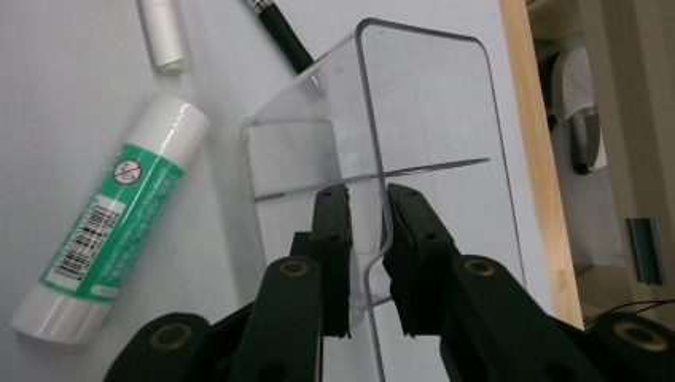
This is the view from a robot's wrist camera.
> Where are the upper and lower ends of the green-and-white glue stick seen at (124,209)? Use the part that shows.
(187,102) and (47,340)
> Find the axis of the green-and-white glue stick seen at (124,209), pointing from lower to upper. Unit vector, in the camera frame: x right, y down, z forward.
[0.34, -0.89, 0.31]
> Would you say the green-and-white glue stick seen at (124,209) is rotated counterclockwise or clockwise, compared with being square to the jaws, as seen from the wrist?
CW
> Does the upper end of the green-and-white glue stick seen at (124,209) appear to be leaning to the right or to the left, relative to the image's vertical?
right
